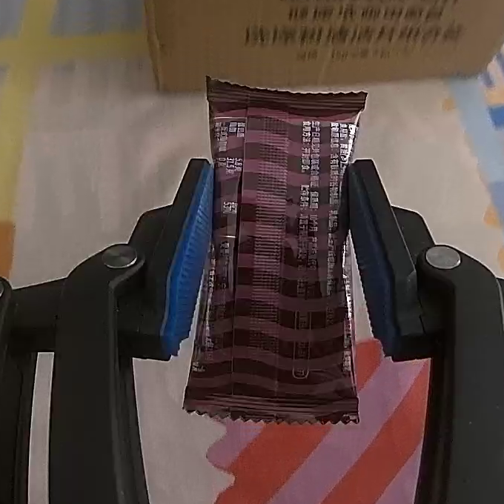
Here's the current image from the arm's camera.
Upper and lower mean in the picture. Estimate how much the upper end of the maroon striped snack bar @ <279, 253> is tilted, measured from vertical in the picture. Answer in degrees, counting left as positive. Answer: -1
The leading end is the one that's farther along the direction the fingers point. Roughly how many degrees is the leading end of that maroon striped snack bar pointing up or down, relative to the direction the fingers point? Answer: 51 degrees up
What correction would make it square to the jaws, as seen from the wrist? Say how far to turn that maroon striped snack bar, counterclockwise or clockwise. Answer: turn it 1 degree counterclockwise
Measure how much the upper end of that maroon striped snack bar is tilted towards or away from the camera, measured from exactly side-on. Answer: 1 degree towards
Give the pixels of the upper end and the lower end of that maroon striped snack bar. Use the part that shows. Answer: <282, 81> and <275, 423>
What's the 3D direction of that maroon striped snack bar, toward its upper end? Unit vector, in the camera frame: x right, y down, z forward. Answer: [0.03, -1.00, -0.01]
